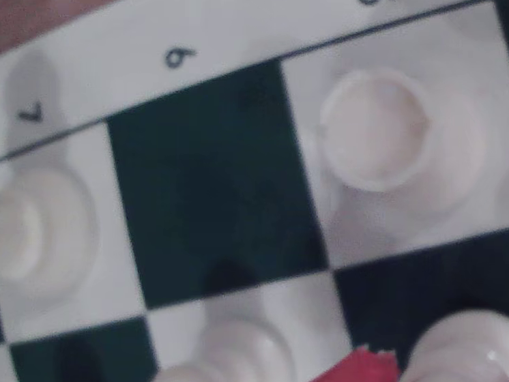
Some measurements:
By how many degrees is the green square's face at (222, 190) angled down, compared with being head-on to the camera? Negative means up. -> 0
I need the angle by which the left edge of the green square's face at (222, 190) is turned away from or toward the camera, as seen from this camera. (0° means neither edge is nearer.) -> Away by 24 degrees.
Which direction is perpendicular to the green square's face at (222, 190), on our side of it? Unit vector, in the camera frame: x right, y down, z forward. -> (-0.37, -0.01, -0.93)
